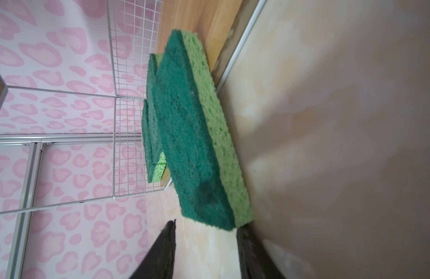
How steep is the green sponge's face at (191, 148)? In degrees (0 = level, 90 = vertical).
9 degrees
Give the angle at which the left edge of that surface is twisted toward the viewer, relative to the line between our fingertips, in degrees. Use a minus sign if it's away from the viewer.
-56
